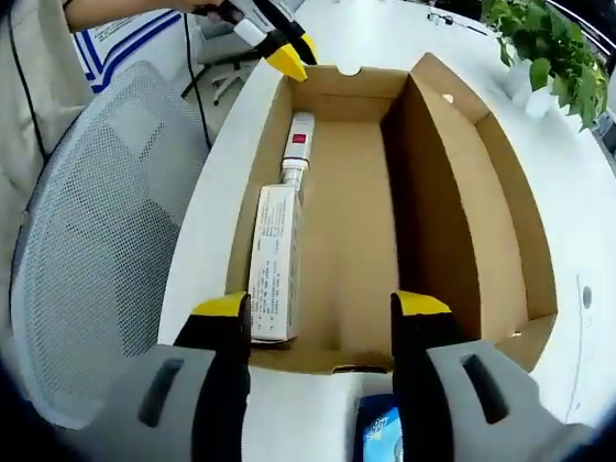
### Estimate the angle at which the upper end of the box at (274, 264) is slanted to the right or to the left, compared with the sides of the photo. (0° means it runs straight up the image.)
0 deg

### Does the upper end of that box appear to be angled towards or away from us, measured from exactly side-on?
Away from us

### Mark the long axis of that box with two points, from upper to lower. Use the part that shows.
(275, 184) and (276, 343)

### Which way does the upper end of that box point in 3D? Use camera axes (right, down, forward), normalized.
(-0.04, -0.93, 0.36)

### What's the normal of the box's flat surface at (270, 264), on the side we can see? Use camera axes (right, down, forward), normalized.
(-0.05, -0.39, -0.92)

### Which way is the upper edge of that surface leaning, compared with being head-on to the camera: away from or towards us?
Away from us

